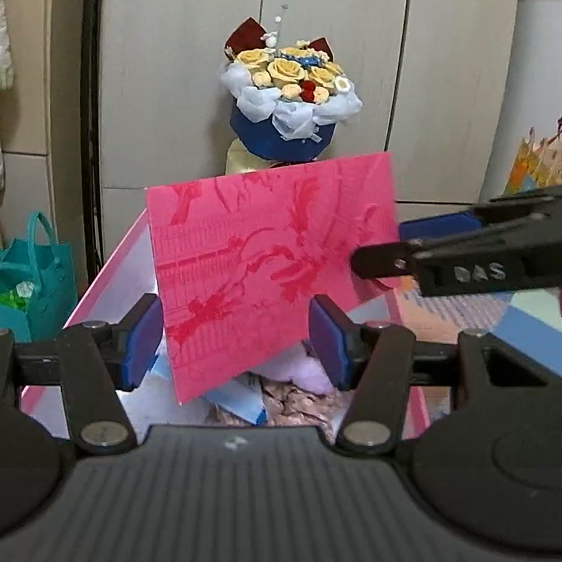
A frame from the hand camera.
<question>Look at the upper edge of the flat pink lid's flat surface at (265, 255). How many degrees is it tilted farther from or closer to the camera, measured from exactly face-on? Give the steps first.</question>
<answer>Normal (right, down, forward): (0.62, 0.05, -0.78)
Result: 0°</answer>
